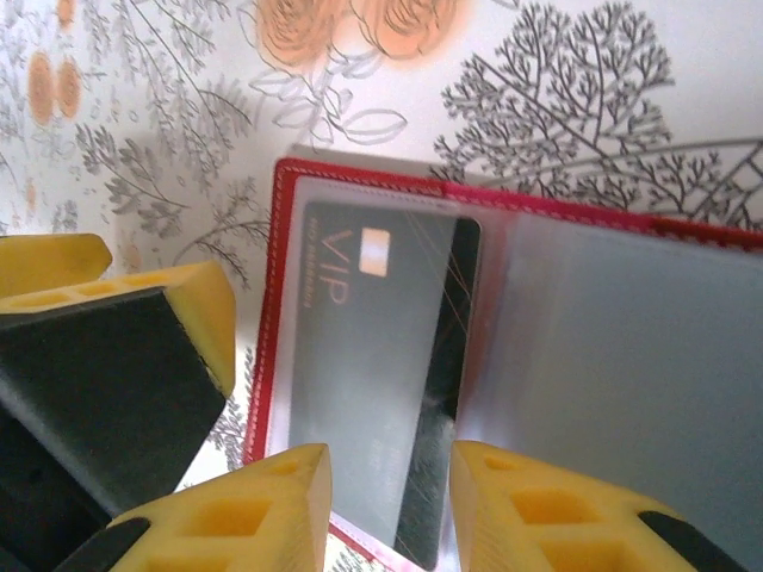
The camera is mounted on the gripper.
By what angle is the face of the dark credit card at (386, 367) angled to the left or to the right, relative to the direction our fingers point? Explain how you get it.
Normal (right, down, forward): [-0.61, 0.09, -0.79]
Fingers: [0.00, -0.42, 0.91]
Result: left by 39°

